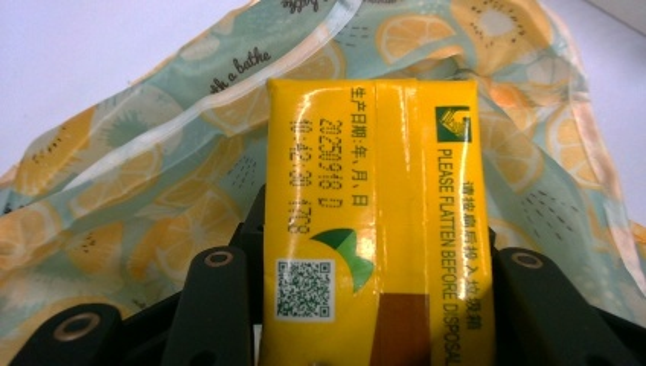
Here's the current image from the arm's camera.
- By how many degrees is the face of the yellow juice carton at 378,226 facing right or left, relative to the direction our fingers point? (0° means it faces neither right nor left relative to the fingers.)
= 1 degree right
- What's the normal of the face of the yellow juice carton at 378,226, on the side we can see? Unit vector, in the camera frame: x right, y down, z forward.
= x=0.01, y=-0.15, z=-0.99
